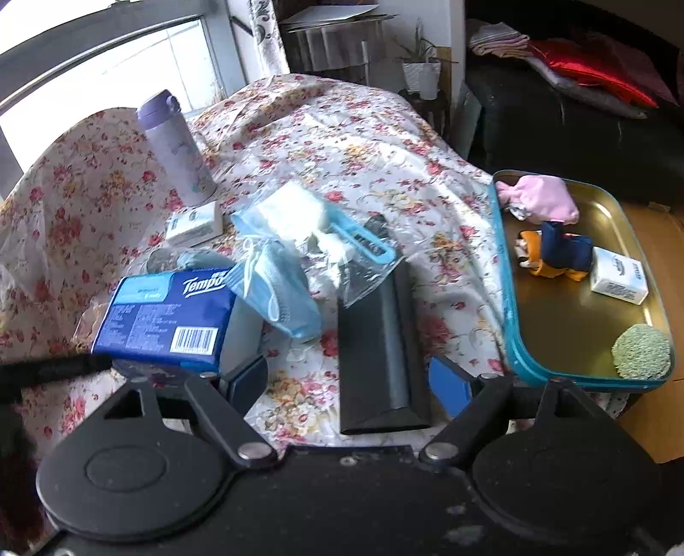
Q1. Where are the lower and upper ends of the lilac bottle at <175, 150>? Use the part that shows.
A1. <201, 203> and <152, 96>

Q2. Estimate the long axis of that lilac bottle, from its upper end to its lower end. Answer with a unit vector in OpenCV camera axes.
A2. [0.16, 0.65, 0.75]

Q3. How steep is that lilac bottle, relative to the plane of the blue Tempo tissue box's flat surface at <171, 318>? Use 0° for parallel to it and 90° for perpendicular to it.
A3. 87°

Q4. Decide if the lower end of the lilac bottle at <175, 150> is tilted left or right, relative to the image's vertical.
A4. Right

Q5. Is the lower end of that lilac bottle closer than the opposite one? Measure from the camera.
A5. No

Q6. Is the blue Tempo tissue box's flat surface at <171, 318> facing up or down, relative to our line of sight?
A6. Up

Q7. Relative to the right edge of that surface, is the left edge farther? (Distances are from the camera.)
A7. Yes

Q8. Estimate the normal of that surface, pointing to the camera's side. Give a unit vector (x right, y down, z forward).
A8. [-0.17, -0.61, -0.78]

